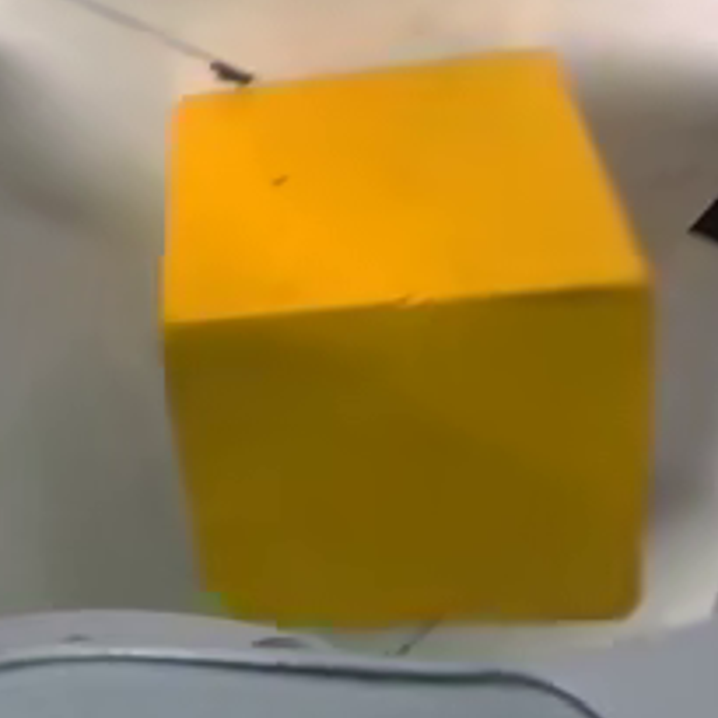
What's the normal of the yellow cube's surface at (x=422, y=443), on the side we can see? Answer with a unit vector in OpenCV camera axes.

[0.10, 0.58, -0.81]

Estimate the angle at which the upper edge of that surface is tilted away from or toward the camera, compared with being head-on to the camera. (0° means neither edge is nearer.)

Toward by 39 degrees.

